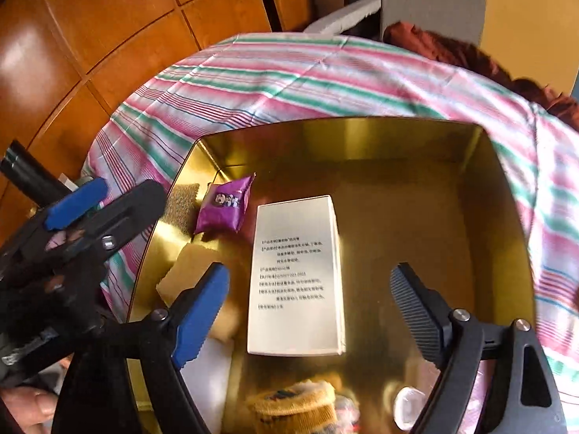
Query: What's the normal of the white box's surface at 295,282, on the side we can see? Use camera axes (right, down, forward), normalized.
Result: (-0.27, -0.50, -0.82)
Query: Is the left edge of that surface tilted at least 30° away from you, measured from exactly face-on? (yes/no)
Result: no
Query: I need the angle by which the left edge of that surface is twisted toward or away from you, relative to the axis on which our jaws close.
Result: 12° away from me
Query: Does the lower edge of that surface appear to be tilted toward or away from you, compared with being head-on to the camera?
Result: toward me
